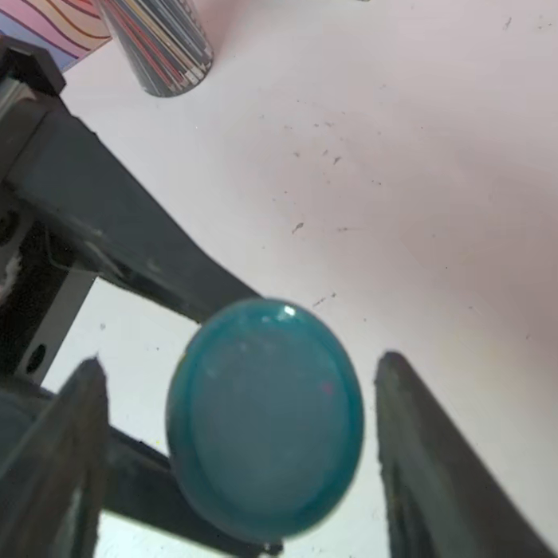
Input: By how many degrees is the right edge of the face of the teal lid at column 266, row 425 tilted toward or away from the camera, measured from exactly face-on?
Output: 0 degrees.
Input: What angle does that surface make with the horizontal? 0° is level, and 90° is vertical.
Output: 17 degrees.
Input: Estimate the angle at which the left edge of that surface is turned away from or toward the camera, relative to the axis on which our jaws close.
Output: 2 degrees away.
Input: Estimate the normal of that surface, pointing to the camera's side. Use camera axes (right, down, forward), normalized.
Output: (0.02, -0.23, -0.97)
